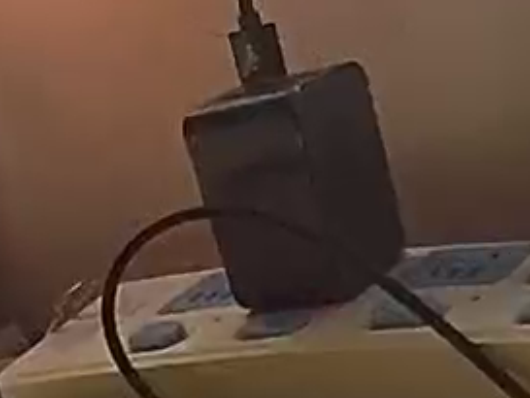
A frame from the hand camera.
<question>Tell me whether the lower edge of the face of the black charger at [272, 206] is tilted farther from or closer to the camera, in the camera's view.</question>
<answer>farther</answer>
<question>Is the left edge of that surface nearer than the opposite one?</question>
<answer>nope</answer>
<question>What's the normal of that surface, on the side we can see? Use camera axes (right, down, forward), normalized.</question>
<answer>(-0.38, 0.32, -0.87)</answer>
